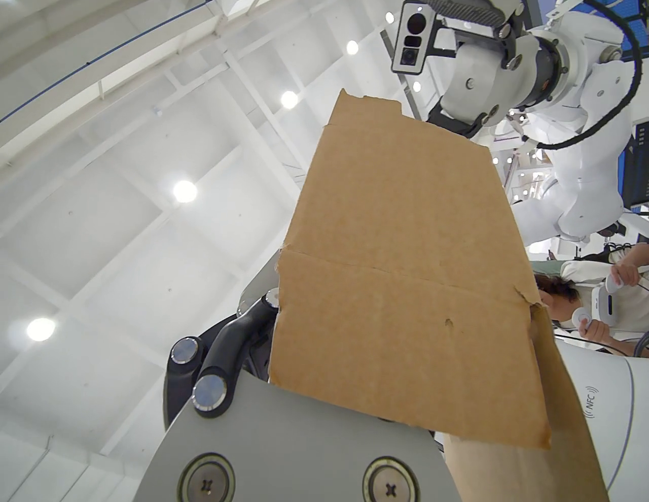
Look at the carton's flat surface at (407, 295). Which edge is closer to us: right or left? The left edge
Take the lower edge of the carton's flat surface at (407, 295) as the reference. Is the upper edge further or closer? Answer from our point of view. Further
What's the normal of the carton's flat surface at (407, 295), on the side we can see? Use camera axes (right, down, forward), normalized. x=0.10, y=-0.49, z=-0.86
